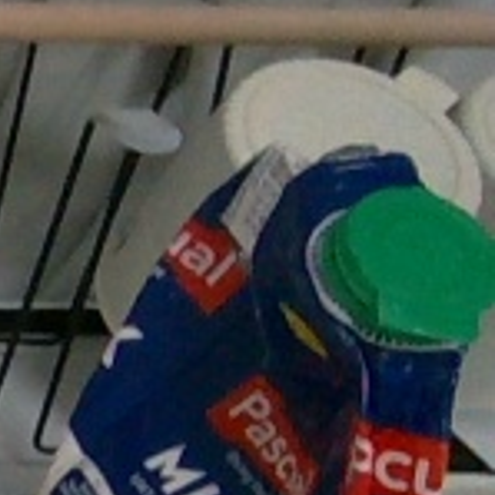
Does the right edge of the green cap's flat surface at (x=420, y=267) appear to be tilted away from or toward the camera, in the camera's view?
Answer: Away from the camera.
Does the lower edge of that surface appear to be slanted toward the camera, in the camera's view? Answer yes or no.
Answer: Yes.
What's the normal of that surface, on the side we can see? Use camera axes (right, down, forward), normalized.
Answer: (0.33, -0.52, -0.79)
